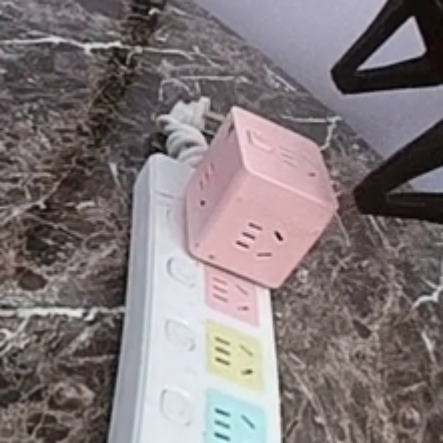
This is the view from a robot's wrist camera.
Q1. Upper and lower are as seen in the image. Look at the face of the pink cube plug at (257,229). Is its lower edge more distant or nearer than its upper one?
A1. More distant.

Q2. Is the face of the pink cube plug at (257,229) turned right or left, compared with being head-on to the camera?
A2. Right.

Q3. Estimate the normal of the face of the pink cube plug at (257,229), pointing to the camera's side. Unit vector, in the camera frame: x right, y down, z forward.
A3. x=0.10, y=0.61, z=-0.79

